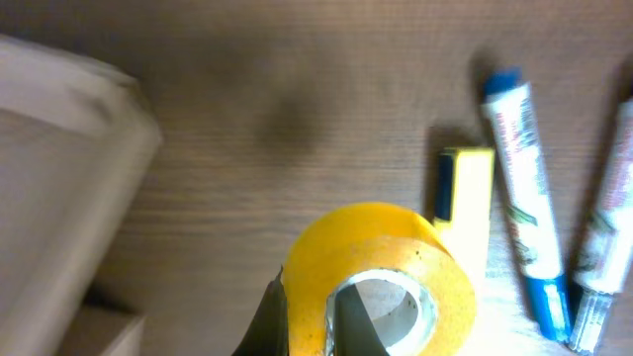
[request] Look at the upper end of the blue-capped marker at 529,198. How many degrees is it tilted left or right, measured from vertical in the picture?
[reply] Left by 10 degrees.
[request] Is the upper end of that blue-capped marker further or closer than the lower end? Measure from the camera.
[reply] Closer.
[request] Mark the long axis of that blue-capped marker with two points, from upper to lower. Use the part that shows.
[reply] 506,70 and 553,340
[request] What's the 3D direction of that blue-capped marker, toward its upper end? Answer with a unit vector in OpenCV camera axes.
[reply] x=-0.30, y=-0.93, z=-0.21
